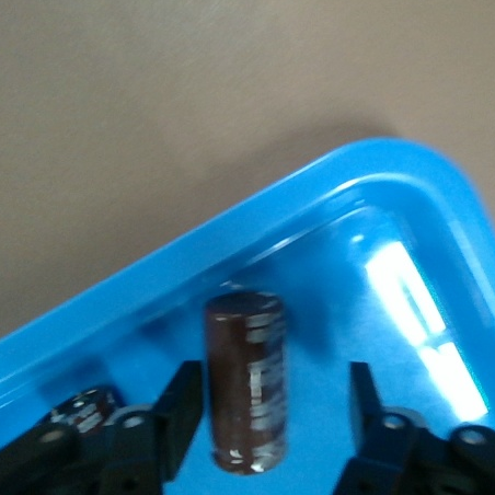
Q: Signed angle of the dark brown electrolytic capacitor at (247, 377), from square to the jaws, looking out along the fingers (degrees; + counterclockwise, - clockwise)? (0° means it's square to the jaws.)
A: 1
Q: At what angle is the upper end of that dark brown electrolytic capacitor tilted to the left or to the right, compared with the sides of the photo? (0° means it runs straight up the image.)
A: To the left by 4 degrees.
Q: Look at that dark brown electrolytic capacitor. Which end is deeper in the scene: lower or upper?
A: The lower end.
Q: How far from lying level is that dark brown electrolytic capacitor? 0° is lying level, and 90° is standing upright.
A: 1 degree.
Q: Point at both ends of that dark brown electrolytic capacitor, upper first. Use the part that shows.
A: (242, 291) and (253, 473)
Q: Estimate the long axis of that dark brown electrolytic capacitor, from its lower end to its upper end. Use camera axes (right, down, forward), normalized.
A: (-0.06, -0.98, -0.18)
